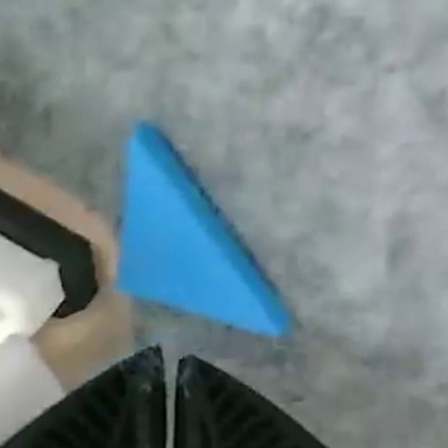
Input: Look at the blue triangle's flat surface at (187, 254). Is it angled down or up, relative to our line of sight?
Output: Down.
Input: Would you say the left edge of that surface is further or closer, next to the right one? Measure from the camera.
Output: Further.
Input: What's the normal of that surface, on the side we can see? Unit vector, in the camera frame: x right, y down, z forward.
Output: (-0.33, 0.46, -0.83)
